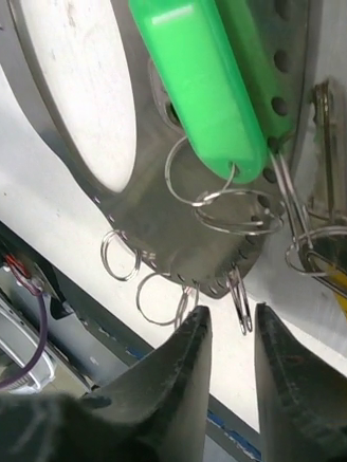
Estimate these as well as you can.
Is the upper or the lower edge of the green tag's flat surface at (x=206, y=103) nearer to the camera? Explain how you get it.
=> Normal (right, down, forward): [-0.46, 0.67, -0.58]
Result: upper
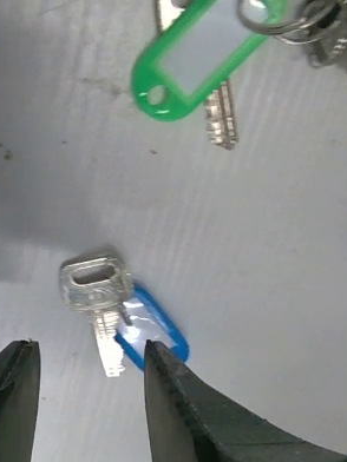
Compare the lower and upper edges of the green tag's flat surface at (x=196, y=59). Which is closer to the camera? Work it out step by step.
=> Normal (right, down, forward): [0.34, 0.47, -0.82]
Result: upper
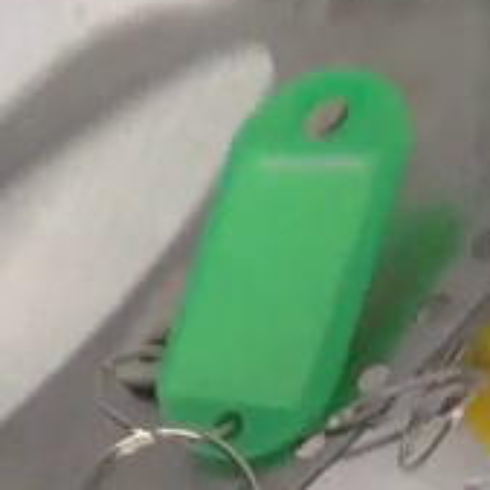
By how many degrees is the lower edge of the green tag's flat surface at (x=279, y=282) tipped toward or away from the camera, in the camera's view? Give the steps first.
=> Normal (right, down, forward): [-0.30, -0.08, -0.95]
Result: 4 degrees toward
